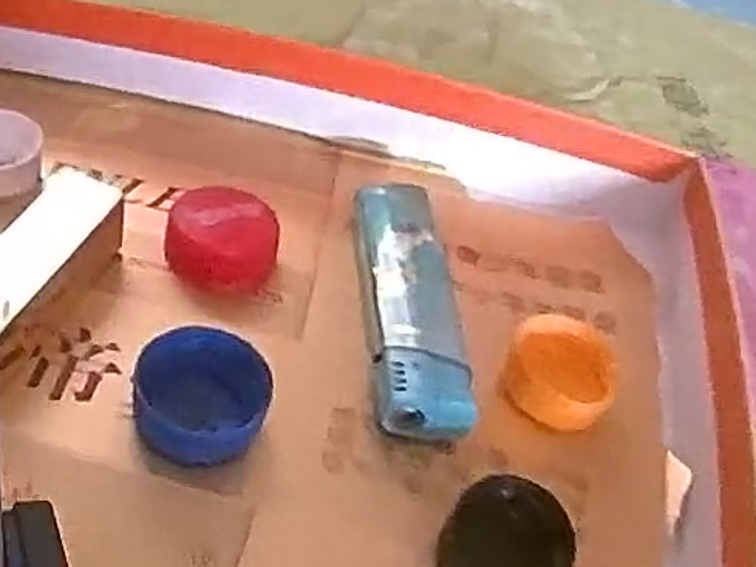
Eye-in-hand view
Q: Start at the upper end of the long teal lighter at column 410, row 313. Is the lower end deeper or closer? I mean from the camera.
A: Closer
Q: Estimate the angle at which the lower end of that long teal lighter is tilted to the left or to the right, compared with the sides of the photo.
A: To the right by 9 deg
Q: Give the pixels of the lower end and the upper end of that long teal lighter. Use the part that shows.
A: column 428, row 445 and column 385, row 182
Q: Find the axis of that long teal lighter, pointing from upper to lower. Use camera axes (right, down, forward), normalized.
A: (0.10, 0.68, -0.73)
